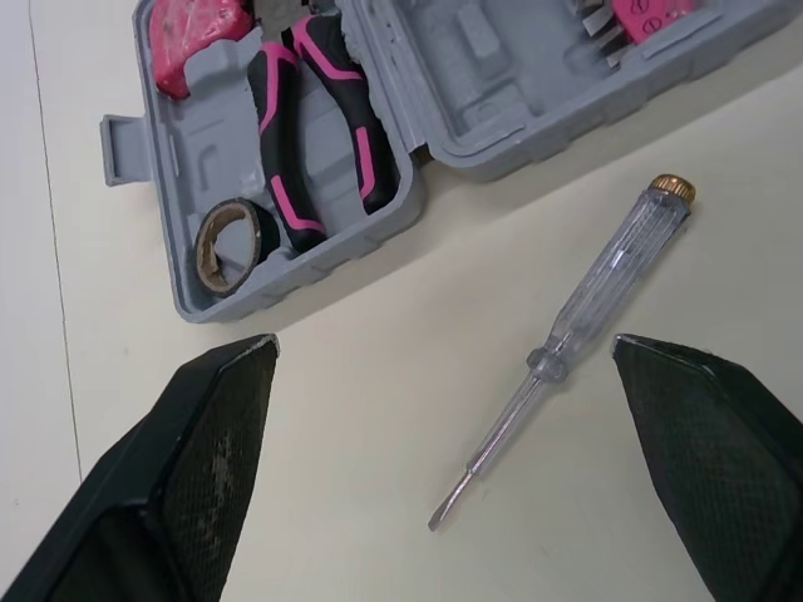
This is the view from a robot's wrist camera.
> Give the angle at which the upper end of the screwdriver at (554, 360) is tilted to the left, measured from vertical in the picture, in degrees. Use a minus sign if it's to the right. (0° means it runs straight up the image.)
-36
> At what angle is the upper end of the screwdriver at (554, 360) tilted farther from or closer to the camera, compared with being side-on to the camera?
Closer by 4°
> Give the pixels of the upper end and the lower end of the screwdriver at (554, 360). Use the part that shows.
(683, 180) and (430, 529)
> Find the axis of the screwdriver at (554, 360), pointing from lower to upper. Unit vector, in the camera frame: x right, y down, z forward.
[0.55, -0.83, -0.13]
